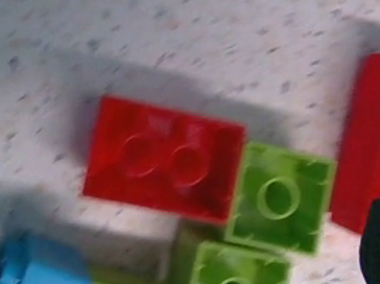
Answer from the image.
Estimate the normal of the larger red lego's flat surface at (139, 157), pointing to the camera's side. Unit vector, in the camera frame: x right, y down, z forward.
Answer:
[0.37, 0.10, -0.92]
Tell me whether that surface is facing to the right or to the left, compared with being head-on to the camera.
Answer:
Right
